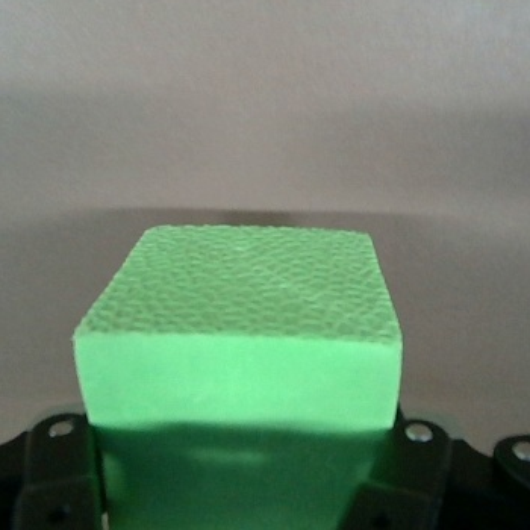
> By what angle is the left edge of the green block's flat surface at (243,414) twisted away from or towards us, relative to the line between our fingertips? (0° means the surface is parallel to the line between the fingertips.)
0°
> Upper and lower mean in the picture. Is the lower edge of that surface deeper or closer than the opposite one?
deeper
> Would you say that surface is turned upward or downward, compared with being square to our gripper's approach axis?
down
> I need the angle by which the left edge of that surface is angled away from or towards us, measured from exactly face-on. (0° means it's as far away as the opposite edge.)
away by 5°
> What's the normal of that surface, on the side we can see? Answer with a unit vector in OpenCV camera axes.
x=-0.04, y=0.46, z=-0.89
